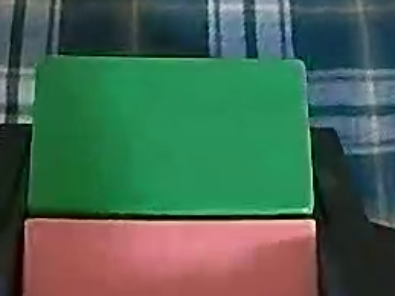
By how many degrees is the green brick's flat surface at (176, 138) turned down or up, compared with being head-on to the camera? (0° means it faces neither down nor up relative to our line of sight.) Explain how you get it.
Normal (right, down, forward): (0.03, -0.38, -0.93)
Result: up by 23 deg
